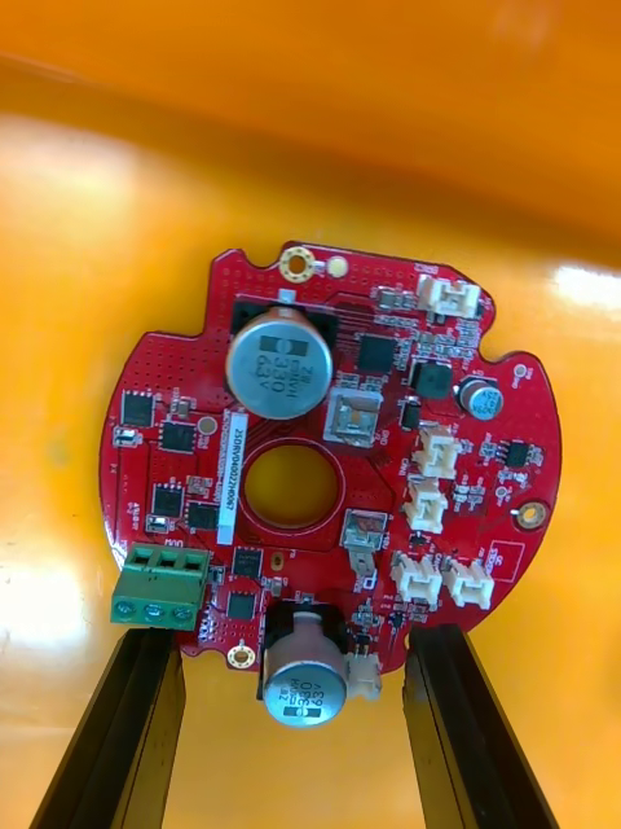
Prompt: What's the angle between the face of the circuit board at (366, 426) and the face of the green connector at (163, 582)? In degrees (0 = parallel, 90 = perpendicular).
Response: 77°

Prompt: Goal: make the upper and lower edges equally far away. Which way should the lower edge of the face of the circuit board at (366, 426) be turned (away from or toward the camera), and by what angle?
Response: Turn it toward the camera by 20°

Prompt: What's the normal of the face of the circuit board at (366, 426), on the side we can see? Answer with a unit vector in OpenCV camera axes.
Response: (0.06, 0.32, -0.95)

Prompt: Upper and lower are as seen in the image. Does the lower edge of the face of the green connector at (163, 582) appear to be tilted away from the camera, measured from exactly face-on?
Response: No

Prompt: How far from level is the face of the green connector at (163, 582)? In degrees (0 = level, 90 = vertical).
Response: 78°

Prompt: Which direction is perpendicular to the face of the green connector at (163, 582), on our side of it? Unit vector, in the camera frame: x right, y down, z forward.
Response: (0.18, -0.84, -0.50)

